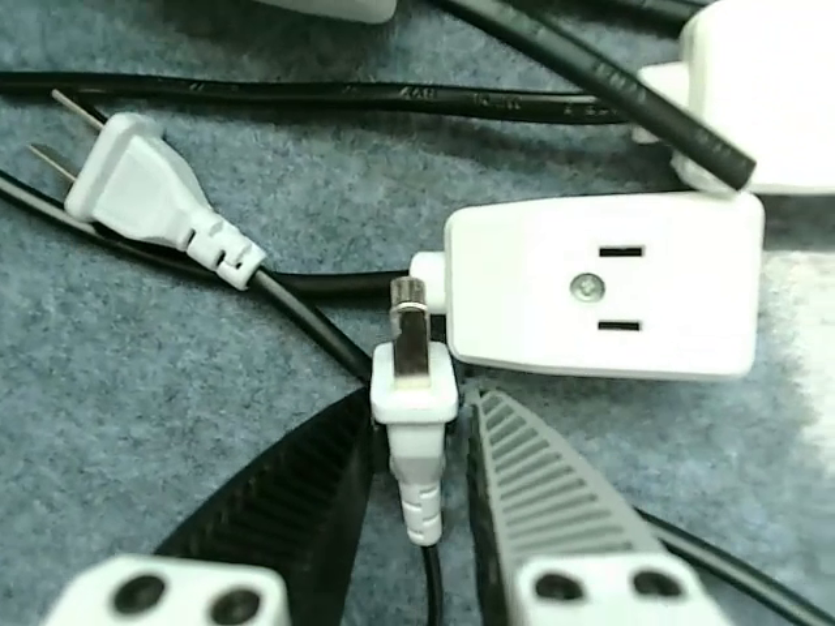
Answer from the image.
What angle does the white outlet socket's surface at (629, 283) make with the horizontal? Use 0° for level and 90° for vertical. 3 deg
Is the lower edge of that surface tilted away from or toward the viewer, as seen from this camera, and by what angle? 6 deg away from the viewer
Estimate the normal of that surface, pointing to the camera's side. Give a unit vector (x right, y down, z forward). x=-0.20, y=0.15, z=-0.97
